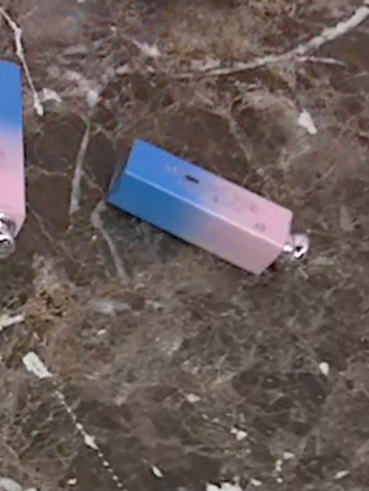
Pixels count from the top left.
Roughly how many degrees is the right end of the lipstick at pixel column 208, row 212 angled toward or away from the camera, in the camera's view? Away by 12°.
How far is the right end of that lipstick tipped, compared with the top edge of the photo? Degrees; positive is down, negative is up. 26
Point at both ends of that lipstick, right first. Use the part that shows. column 304, row 258 and column 117, row 169
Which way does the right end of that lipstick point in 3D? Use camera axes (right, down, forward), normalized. [0.88, 0.43, 0.19]
